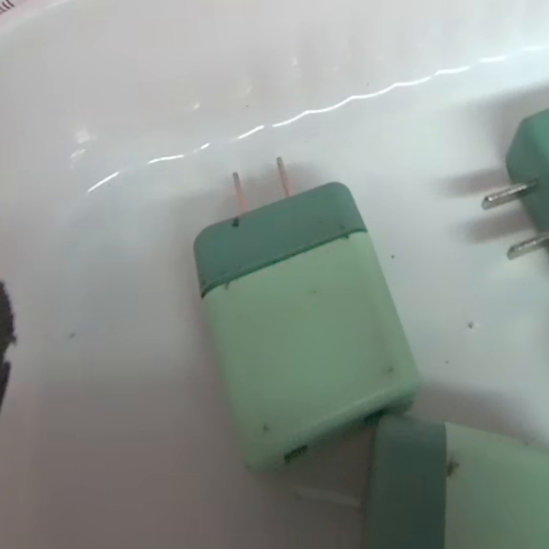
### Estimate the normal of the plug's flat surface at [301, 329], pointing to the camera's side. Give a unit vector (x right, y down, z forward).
(-0.09, -0.26, -0.96)

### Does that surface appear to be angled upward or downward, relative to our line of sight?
up

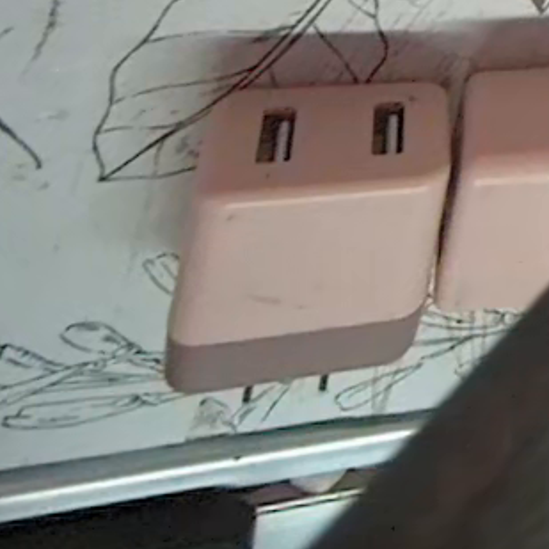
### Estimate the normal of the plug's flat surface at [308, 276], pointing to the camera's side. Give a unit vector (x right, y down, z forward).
(-0.02, 0.72, -0.69)

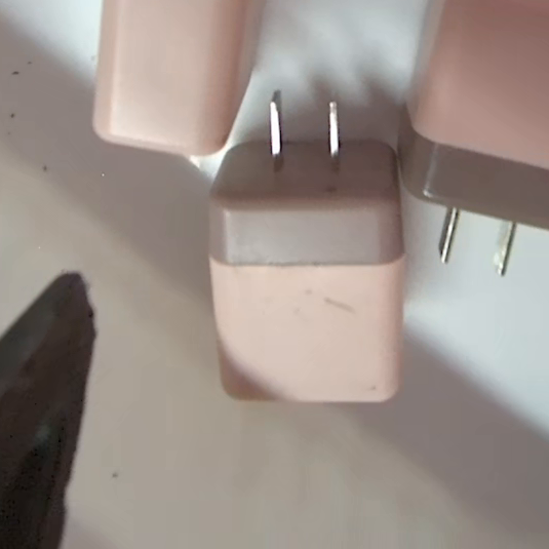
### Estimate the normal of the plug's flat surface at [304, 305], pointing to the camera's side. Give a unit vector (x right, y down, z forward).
(-0.12, 0.55, -0.82)

